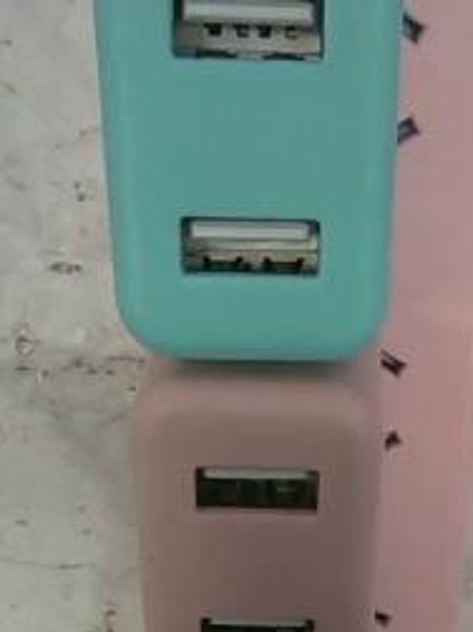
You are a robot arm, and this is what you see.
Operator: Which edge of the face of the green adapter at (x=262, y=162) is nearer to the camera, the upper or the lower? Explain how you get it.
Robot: Normal (right, down, forward): [-0.06, 0.30, -0.95]
Result: The upper edge.
